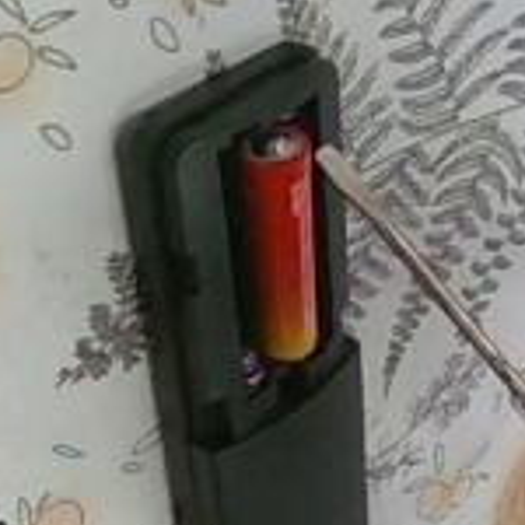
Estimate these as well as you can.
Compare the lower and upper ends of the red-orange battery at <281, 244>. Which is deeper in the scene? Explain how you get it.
Ends: upper <274, 124>; lower <289, 362>
Axis, lower to upper (right, down, forward): (-0.07, -0.82, -0.57)
Result: The lower end
